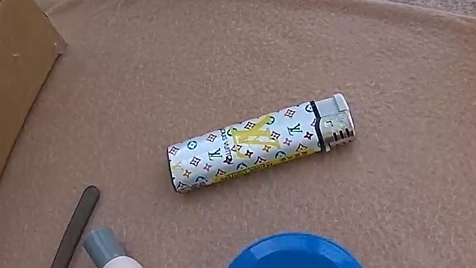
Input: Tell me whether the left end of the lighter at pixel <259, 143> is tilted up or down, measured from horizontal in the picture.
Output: down
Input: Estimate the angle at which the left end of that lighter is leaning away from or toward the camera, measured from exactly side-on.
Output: 2 degrees away
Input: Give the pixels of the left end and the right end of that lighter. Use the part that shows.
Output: <169, 173> and <351, 116>
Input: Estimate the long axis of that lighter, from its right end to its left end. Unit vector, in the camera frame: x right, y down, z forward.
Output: [-0.95, 0.30, 0.07]
